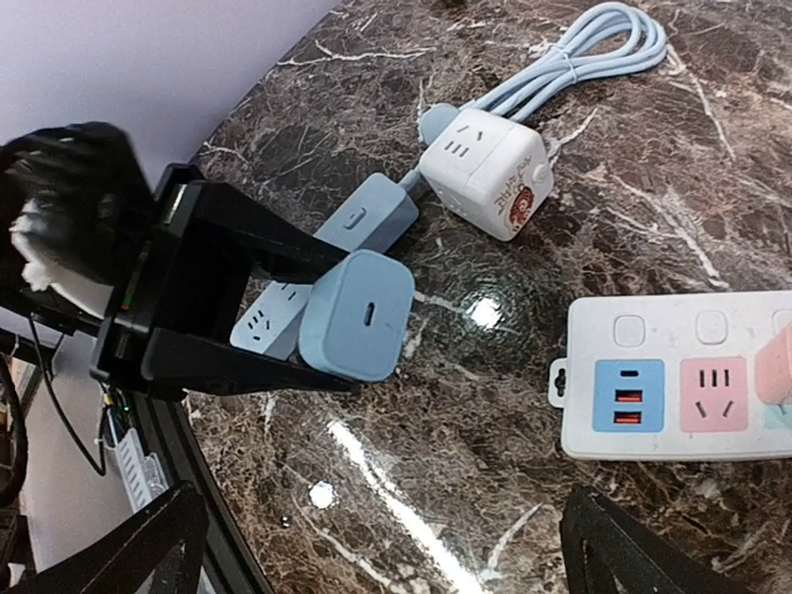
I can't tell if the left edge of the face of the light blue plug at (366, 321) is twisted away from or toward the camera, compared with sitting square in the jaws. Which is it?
Toward

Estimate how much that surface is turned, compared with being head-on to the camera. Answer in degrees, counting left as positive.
-20

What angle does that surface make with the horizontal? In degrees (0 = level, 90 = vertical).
53 degrees

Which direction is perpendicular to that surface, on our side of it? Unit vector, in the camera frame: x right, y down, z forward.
[0.41, -0.16, -0.90]

